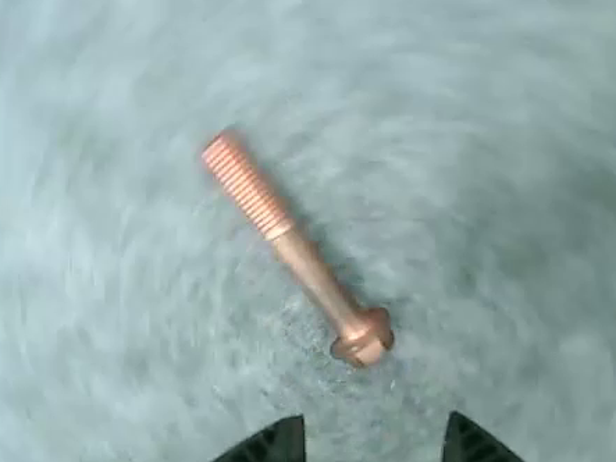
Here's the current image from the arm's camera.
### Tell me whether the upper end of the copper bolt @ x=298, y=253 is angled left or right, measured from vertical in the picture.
left

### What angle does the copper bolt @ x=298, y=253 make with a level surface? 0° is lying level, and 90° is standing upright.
3 degrees

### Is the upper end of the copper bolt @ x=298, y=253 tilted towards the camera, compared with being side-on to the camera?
yes

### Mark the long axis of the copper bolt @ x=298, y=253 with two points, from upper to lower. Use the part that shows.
x=211, y=140 and x=379, y=359

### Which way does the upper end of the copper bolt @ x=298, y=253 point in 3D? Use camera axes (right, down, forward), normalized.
x=-0.59, y=-0.78, z=-0.18

